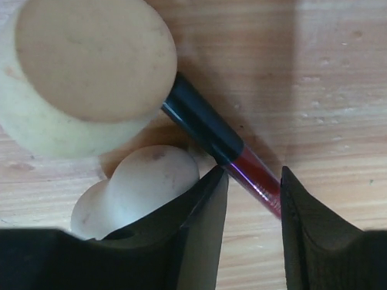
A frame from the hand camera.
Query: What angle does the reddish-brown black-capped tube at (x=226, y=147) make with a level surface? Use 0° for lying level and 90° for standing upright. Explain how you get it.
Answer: Ends: lower (x=287, y=210); upper (x=164, y=84)
Axis, upper to lower (right, down, forward): (0.62, 0.59, 0.51)
Up: (-0.05, 0.71, -0.70)
Result: 2 degrees
